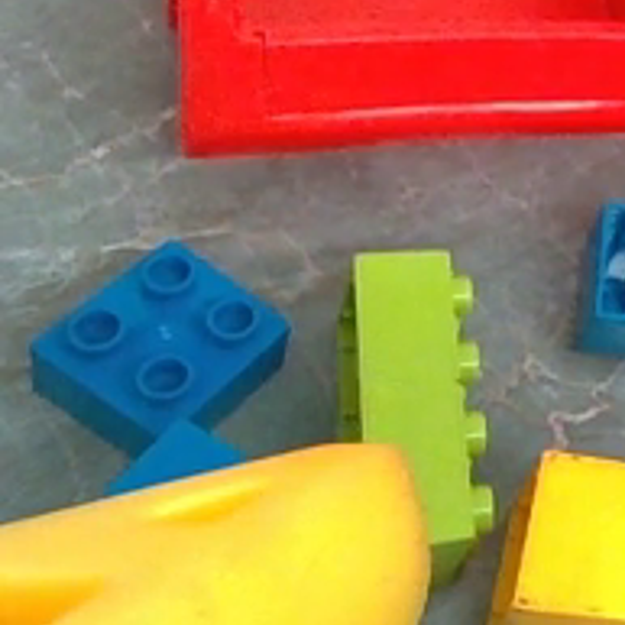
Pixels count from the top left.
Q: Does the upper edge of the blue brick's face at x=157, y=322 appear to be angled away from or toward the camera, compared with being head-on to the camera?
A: Away from the camera.
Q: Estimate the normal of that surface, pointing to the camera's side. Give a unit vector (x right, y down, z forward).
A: (0.05, -0.44, -0.90)
